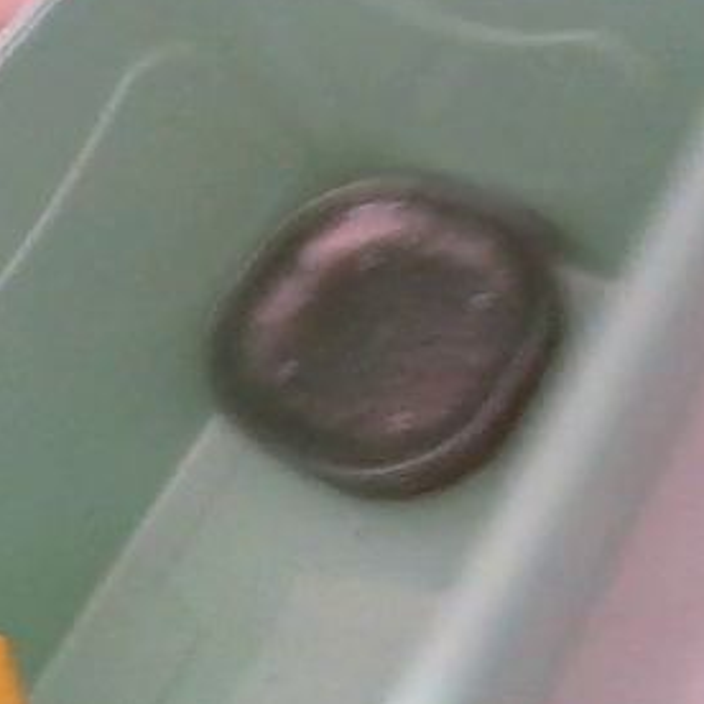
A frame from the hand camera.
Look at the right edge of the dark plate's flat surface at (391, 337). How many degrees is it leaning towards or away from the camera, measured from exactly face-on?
20 deg towards.

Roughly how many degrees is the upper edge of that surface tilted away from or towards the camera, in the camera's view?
26 deg away.

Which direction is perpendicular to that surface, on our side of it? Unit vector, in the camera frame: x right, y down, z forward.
x=-0.34, y=-0.41, z=-0.85

